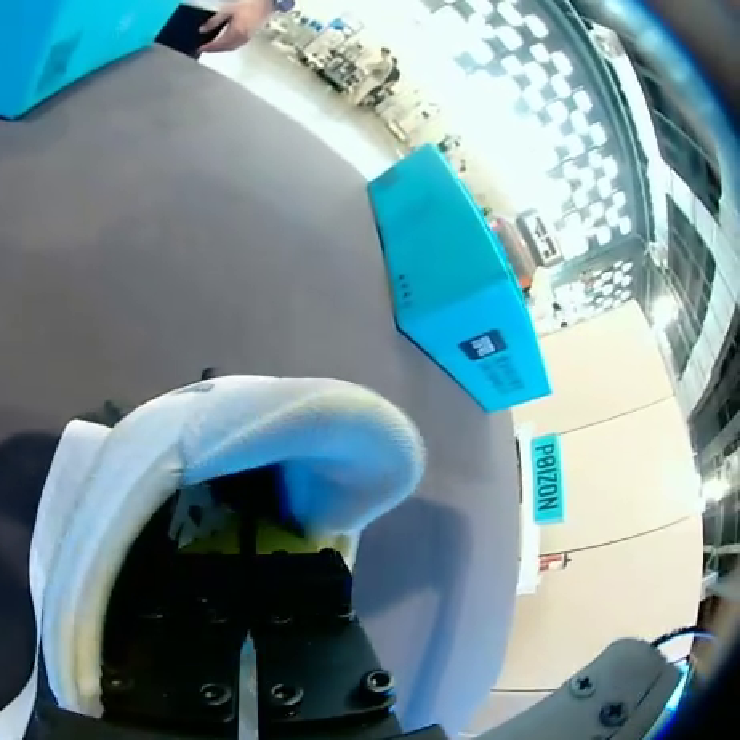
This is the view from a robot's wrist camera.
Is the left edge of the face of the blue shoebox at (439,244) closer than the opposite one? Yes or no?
No
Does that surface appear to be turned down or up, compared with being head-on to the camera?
Up
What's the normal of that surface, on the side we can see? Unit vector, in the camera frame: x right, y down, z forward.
x=-0.60, y=-0.33, z=-0.73
